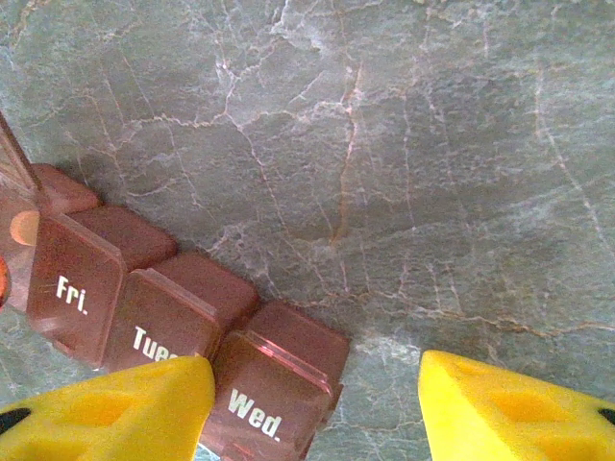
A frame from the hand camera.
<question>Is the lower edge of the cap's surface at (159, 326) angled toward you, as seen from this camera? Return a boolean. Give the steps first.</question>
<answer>Normal (right, down, forward): [-0.34, 0.25, -0.91]
Result: false</answer>
